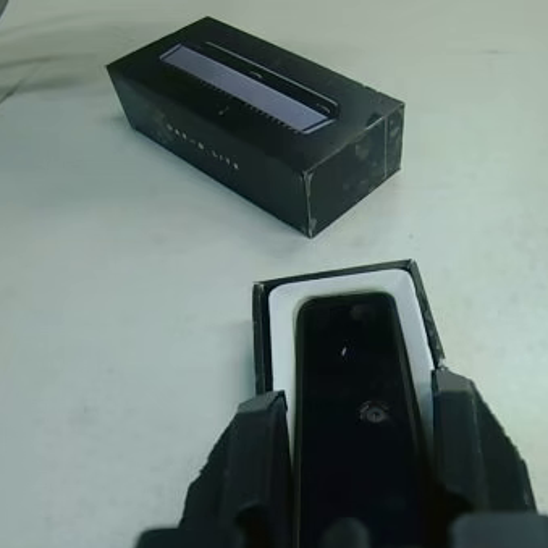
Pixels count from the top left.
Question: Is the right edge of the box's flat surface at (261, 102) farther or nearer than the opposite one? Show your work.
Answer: Normal (right, down, forward): [-0.19, -0.67, -0.72]
Result: nearer

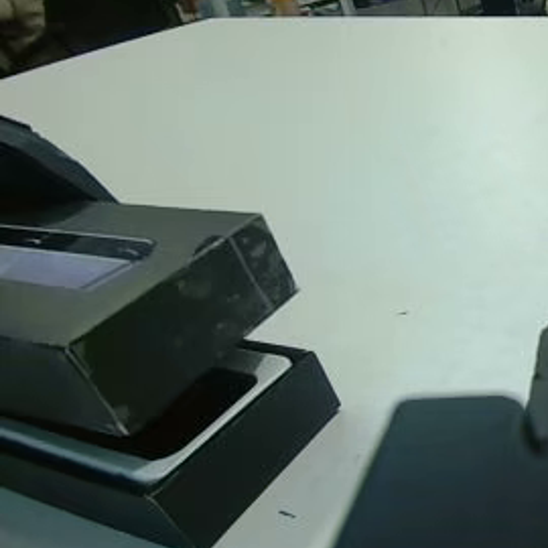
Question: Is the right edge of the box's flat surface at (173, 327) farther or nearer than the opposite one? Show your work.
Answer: Normal (right, down, forward): [0.67, 0.10, -0.73]
Result: farther

